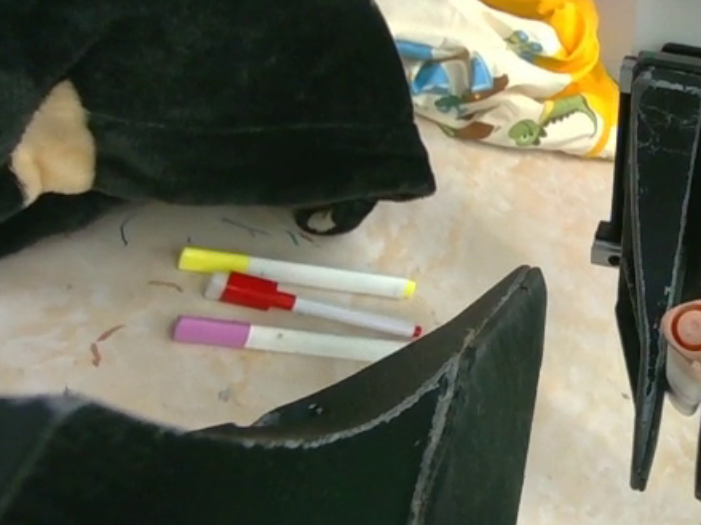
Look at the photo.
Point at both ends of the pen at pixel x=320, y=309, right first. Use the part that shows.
x=421, y=333 and x=207, y=282

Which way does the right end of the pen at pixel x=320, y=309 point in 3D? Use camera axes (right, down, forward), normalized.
[0.93, 0.30, 0.23]

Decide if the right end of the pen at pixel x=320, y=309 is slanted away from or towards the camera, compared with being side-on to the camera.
away from the camera

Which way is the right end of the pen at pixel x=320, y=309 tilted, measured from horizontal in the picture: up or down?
down

